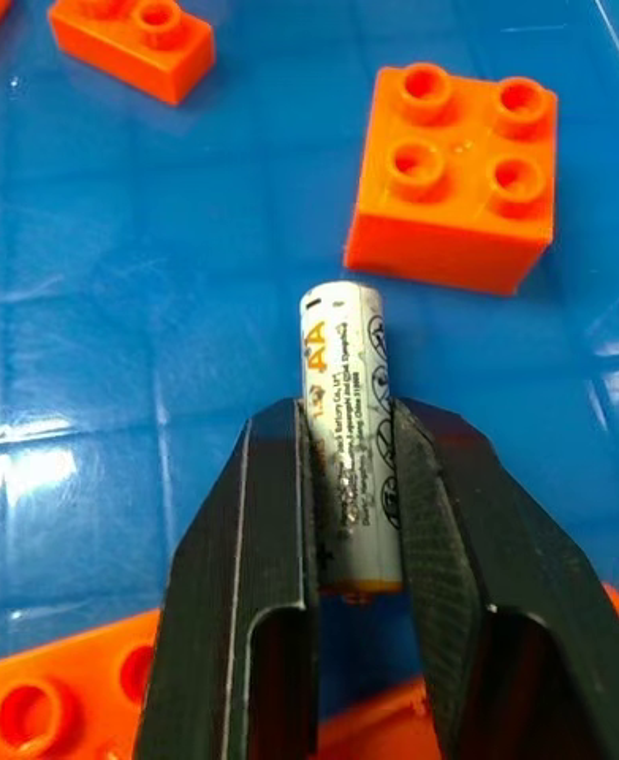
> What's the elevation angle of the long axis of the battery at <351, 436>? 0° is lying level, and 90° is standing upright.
3 degrees
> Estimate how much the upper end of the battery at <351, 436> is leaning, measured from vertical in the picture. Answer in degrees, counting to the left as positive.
6
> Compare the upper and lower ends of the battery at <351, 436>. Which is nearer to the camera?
The lower end
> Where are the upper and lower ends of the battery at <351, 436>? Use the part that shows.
<334, 282> and <368, 597>
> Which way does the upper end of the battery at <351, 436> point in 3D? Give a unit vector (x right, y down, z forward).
x=-0.07, y=-0.91, z=0.42
